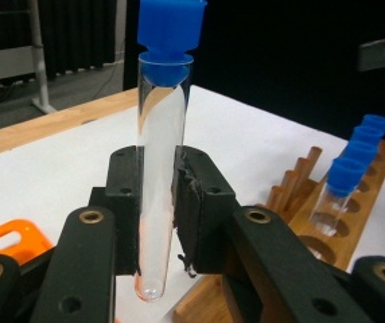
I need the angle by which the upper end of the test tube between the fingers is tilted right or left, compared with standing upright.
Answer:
Left by 4 deg
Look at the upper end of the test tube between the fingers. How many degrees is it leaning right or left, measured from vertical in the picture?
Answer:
Right by 3 deg
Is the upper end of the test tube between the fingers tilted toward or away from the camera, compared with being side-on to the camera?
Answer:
Toward
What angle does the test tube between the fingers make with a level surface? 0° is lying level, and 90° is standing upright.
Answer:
84 deg
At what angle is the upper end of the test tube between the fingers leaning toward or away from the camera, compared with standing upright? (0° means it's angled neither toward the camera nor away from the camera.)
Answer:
Away by 4 deg
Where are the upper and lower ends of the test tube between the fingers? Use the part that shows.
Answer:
(163, 53) and (151, 301)
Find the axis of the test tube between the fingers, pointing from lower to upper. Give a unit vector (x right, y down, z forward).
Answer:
x=0.10, y=-0.86, z=-0.50
